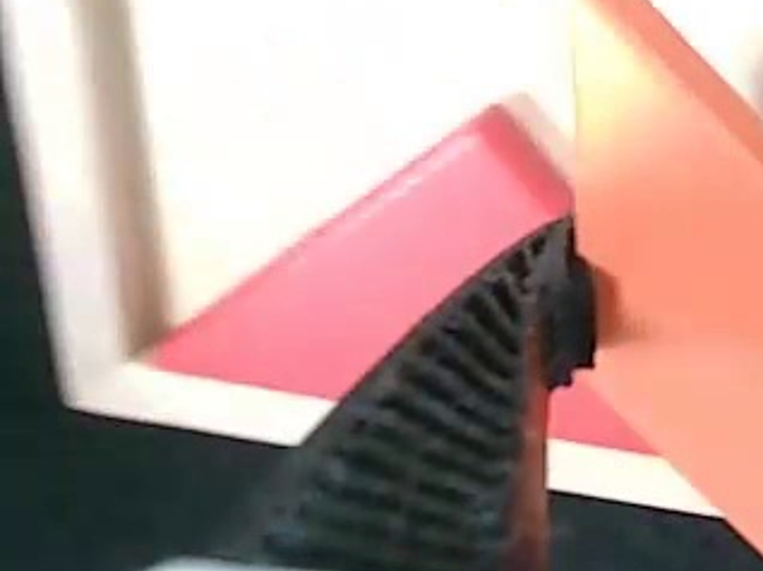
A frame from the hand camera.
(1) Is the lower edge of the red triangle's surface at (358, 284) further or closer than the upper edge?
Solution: Further
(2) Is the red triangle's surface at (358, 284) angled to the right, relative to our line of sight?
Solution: No
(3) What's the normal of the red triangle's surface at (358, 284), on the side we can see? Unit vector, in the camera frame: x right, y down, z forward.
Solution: x=-0.34, y=0.52, z=-0.78
